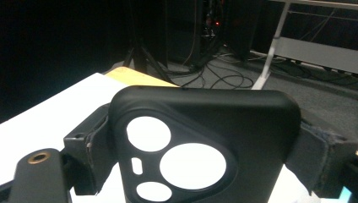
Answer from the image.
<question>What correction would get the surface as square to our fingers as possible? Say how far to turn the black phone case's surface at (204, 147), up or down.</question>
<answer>turn it 4 deg up</answer>
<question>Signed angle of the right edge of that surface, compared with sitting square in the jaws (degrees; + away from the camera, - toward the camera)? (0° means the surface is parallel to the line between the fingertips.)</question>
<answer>-2</answer>
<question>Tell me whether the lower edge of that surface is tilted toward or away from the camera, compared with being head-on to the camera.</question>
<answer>away from the camera</answer>
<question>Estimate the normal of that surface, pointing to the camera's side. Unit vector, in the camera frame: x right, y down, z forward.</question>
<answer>(-0.03, 0.38, -0.92)</answer>
